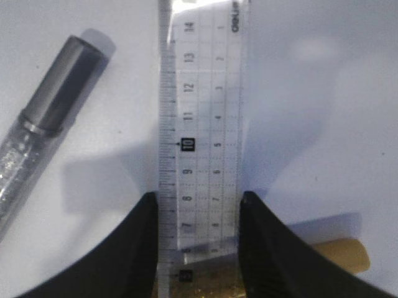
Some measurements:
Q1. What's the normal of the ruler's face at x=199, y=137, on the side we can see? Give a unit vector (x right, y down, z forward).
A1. x=0.05, y=0.25, z=-0.97

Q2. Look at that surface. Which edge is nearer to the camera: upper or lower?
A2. Upper.

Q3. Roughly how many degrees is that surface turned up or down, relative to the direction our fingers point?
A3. 12 degrees up.

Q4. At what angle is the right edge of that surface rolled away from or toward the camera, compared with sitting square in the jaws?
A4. 1 degree away.

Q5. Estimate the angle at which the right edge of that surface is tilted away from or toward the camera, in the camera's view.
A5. 3 degrees away.

